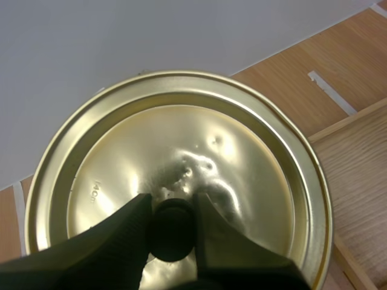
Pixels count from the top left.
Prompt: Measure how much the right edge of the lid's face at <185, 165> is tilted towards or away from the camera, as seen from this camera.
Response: 5 deg towards the camera

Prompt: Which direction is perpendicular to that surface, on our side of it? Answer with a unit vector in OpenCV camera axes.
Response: x=-0.06, y=-0.10, z=-0.99

